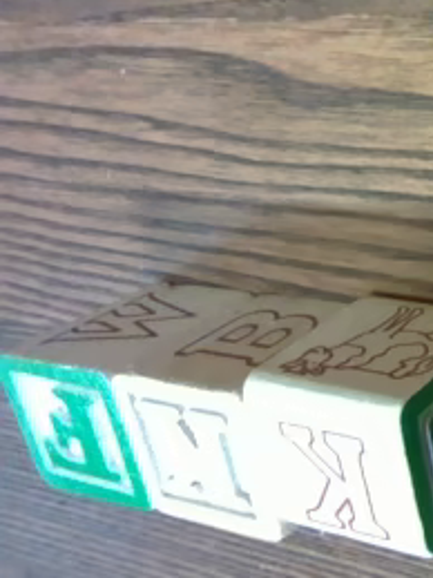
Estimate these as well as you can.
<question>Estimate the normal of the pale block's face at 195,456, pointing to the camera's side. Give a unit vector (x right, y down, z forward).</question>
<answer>x=-0.74, y=0.42, z=-0.53</answer>
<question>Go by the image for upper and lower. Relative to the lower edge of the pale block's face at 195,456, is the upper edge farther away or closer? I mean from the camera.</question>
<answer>closer</answer>
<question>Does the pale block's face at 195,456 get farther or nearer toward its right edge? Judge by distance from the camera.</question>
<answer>nearer</answer>
